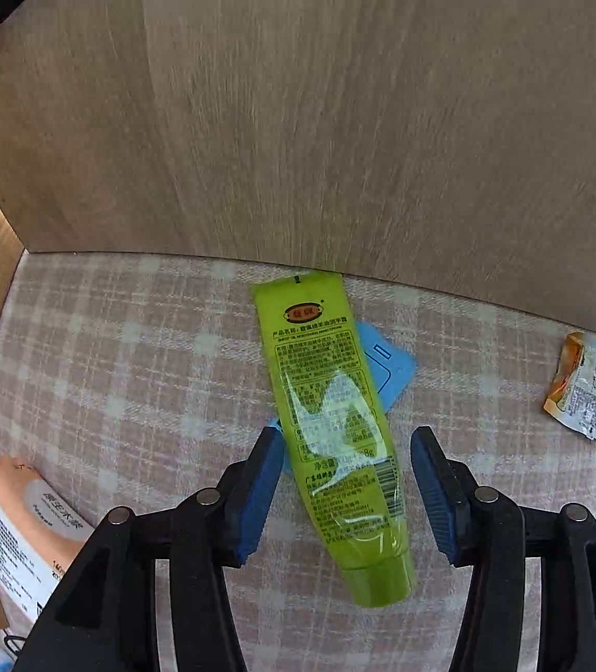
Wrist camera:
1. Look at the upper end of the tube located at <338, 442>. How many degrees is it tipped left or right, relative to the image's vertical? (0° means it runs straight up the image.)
15° left.
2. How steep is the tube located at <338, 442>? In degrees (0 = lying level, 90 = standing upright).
7°.
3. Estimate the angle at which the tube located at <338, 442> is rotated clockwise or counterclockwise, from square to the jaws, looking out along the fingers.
19° counterclockwise.
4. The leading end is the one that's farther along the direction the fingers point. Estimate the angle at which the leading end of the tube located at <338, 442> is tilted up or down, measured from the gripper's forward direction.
54° up.
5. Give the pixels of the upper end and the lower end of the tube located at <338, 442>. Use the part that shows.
<295, 274> and <387, 606>
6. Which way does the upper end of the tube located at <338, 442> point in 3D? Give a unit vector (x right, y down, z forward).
x=-0.21, y=-0.89, z=0.40
